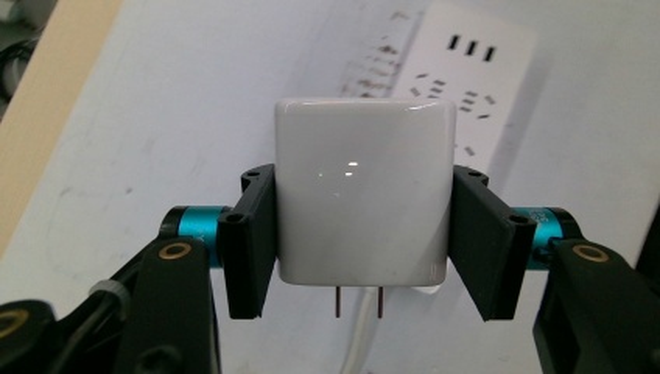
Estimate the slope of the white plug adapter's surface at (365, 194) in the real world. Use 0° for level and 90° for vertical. 16 degrees
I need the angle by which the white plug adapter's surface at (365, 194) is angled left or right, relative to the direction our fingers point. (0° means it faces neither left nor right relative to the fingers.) left by 3 degrees
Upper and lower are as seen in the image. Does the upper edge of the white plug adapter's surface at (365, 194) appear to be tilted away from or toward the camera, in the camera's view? toward
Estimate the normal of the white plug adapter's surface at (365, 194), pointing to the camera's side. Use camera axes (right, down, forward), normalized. [-0.06, 0.17, -0.98]
